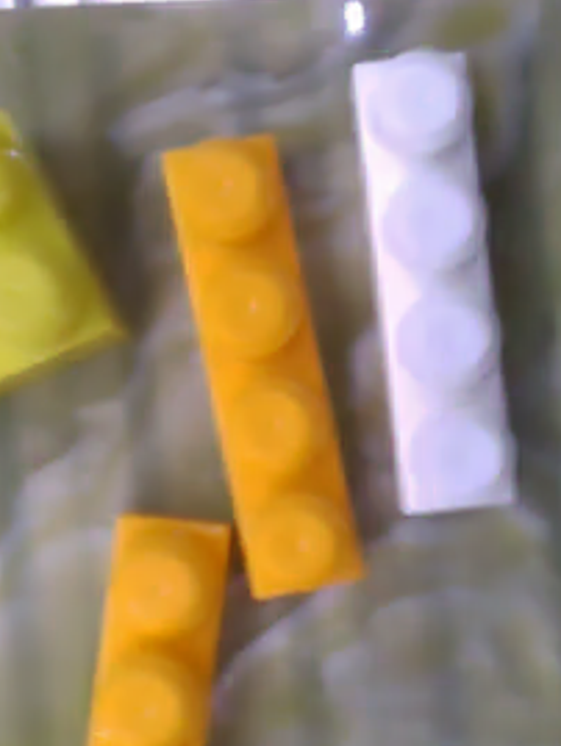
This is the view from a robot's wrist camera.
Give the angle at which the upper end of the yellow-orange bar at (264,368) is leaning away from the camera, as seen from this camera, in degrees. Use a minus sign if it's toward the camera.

1

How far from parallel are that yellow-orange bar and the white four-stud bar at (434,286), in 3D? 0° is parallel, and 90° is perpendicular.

4°

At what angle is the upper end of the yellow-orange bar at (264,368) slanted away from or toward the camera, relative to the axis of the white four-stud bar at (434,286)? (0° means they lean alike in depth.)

toward by 2°

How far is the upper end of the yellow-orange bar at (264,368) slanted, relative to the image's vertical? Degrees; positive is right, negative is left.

-12

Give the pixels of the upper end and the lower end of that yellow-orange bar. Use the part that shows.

(217,140) and (310,590)

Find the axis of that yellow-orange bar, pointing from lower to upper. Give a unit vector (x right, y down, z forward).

[-0.20, -0.98, 0.00]

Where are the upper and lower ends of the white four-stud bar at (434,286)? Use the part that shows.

(403,53) and (464,509)

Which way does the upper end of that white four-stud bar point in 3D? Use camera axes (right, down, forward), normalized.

[-0.13, -0.99, 0.04]

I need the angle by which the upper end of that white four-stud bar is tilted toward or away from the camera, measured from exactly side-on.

away by 6°

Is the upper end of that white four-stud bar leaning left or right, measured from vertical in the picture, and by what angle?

left by 8°

